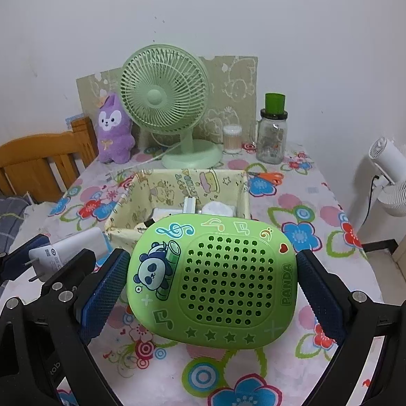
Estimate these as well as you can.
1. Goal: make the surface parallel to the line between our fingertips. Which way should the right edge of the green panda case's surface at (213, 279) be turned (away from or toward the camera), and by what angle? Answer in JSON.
{"turn": "none", "degrees": 0}
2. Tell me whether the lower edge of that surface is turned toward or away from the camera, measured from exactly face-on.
toward
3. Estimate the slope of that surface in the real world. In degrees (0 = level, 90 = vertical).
19 degrees
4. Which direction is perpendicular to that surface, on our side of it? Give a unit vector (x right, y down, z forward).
x=-0.03, y=-0.51, z=-0.86
